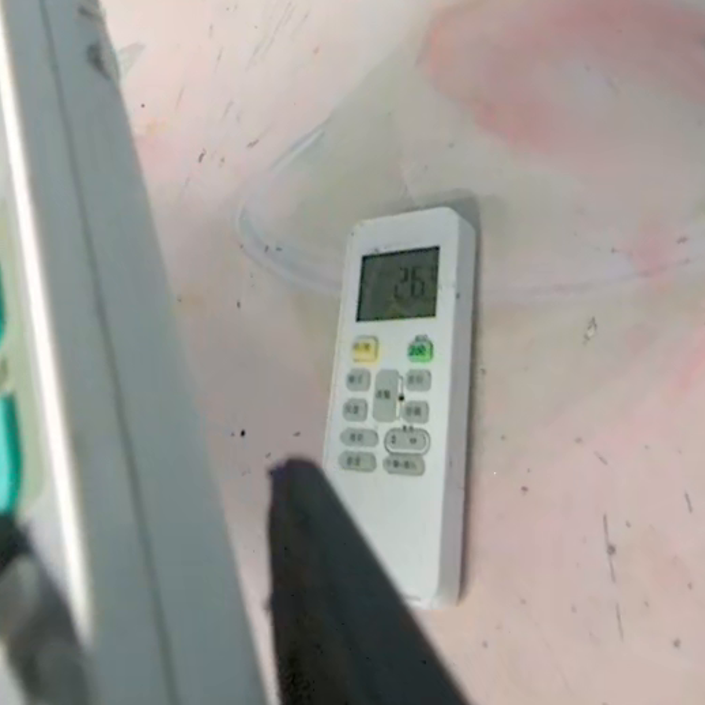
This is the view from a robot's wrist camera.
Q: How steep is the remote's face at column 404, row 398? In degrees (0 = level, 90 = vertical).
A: 0 degrees
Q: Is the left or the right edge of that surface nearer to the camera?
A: right
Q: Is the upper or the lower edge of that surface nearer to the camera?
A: lower
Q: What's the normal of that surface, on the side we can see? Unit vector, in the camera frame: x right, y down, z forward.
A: x=-0.61, y=-0.33, z=-0.72
